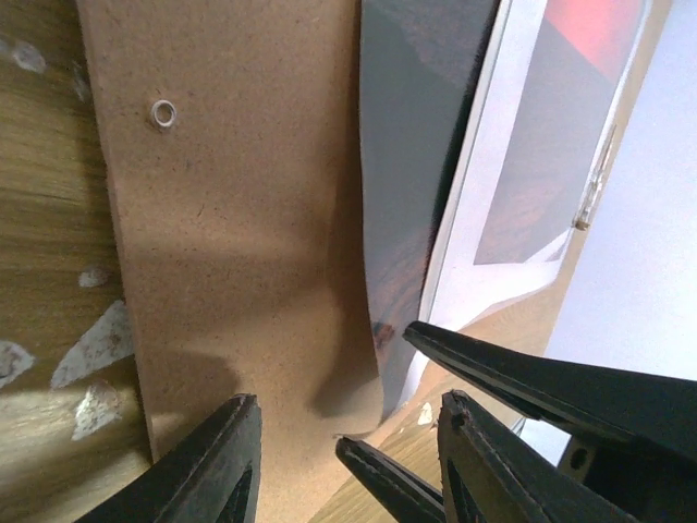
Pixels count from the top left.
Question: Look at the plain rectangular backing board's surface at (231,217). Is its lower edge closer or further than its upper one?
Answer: Further.

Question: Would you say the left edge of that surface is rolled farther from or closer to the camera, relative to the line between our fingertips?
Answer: Closer.

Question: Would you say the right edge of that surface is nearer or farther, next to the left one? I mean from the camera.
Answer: Farther.

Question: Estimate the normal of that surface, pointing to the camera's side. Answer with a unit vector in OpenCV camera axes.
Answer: x=0.76, y=0.30, z=-0.58

